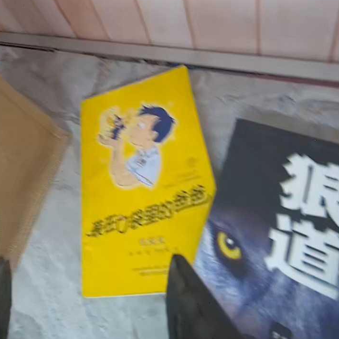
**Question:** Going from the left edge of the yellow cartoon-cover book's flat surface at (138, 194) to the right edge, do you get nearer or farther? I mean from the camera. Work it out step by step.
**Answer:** Normal (right, down, forward): x=-0.23, y=-0.31, z=-0.92
Result: nearer

